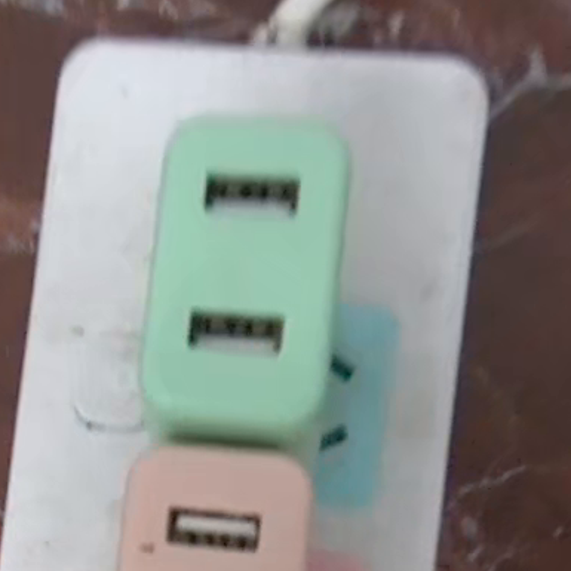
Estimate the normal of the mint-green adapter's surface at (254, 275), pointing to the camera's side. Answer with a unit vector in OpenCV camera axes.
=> x=0.03, y=-0.40, z=-0.92
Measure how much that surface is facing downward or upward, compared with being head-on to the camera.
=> 24° up
